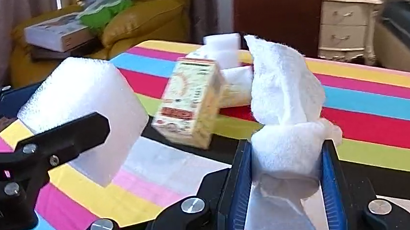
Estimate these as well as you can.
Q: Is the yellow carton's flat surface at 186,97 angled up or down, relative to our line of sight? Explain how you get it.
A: Normal (right, down, forward): (-0.22, -0.40, -0.89)
Result: up
